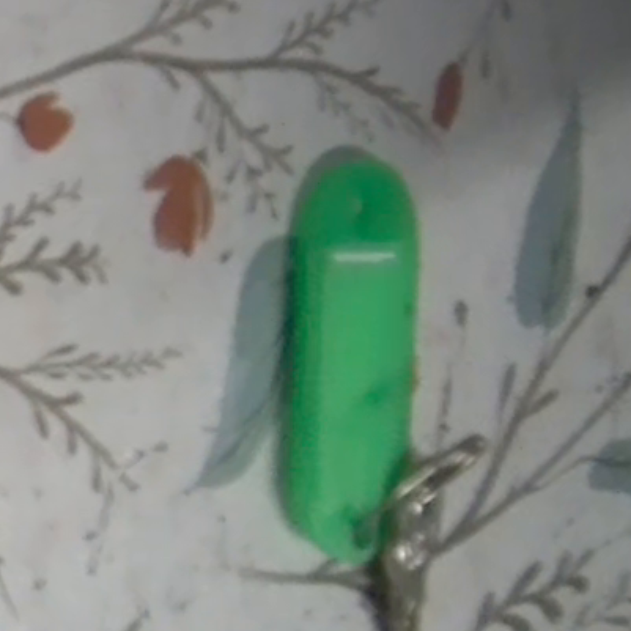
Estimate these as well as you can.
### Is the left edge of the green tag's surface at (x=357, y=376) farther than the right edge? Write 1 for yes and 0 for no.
0

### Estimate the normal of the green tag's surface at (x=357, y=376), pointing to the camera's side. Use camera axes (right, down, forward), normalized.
[0.86, 0.00, -0.51]

